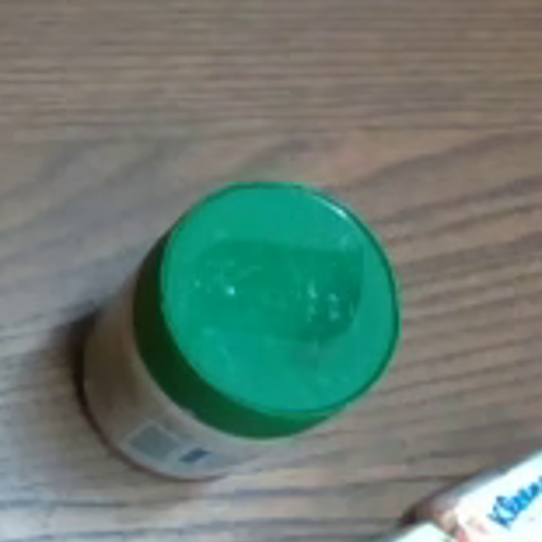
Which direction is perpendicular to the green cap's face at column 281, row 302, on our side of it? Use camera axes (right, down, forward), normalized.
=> x=0.38, y=-0.34, z=-0.86
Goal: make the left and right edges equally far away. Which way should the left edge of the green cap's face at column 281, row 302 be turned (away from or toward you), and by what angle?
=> Turn it 24 degrees away from me.
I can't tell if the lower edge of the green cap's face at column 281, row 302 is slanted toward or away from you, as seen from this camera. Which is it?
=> Toward.
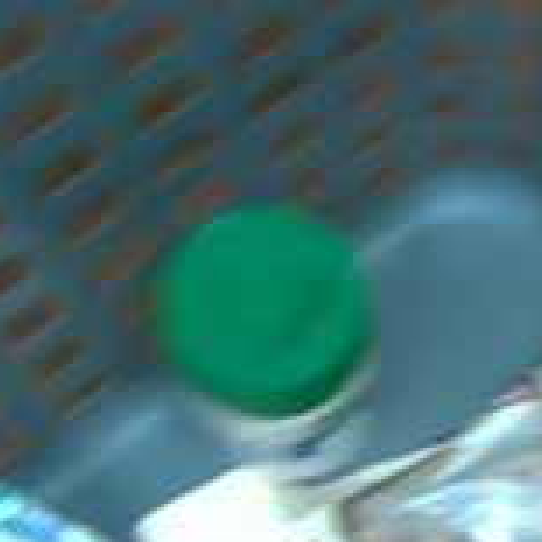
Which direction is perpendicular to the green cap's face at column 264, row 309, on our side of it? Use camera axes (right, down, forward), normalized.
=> x=-0.13, y=-0.41, z=-0.90
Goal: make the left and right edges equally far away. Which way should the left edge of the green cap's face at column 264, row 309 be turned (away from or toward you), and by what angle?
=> Turn it 9 degrees toward me.
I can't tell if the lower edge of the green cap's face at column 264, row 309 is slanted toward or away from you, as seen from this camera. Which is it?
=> Toward.
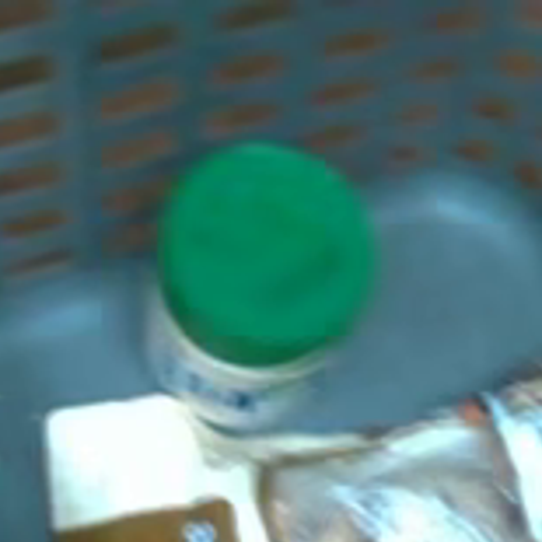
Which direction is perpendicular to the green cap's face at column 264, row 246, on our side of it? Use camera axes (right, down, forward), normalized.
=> x=0.14, y=-0.36, z=-0.92
